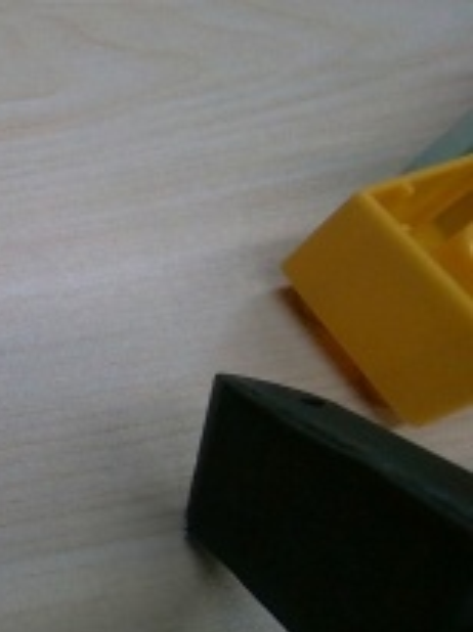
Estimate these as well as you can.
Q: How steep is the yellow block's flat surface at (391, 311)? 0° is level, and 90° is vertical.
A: 86°.
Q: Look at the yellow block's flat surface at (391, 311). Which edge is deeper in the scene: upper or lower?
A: Lower.
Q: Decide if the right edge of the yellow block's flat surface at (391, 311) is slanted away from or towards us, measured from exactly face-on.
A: Towards.
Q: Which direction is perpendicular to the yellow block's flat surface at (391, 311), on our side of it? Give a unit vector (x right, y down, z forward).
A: (-0.70, 0.22, -0.68)
